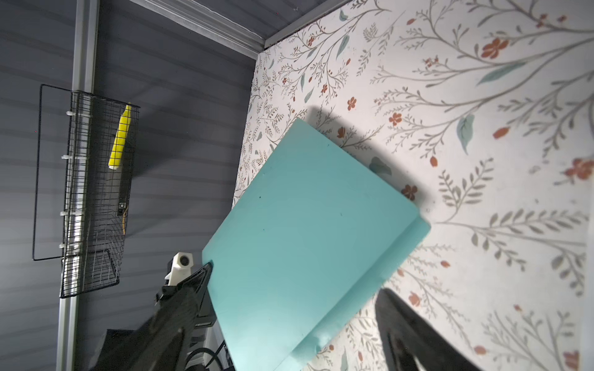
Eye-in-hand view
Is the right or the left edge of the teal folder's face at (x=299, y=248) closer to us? the right edge
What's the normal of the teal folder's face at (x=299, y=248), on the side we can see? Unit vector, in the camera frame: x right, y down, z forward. [-0.63, -0.26, -0.73]
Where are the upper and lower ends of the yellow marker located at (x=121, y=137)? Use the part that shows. (x=129, y=105) and (x=112, y=169)
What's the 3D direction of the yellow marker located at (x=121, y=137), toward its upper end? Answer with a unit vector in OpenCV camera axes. [0.31, -0.95, -0.05]
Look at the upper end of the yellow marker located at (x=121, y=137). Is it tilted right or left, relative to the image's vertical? right
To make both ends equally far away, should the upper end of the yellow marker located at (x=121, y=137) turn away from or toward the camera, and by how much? turn it 5° away from the camera
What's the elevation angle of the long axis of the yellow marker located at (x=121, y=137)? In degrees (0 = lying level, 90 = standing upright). 7°
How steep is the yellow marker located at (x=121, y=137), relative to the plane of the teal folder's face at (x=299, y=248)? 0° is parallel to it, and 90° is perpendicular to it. 5°
